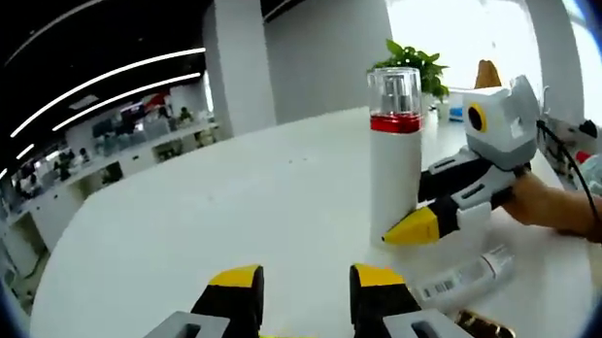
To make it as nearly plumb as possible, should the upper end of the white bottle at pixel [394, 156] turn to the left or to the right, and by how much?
turn it left by 4 degrees
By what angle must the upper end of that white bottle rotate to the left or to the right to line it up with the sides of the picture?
turn it left by 5 degrees
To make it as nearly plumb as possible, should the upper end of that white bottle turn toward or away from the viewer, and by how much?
turn it toward the viewer by 4 degrees
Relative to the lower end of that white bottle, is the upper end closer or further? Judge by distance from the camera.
closer
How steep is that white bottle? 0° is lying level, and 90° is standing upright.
85 degrees
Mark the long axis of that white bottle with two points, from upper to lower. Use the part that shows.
[396, 67] and [381, 245]
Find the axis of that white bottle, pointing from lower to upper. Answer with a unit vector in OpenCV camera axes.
(-0.05, -0.95, -0.32)
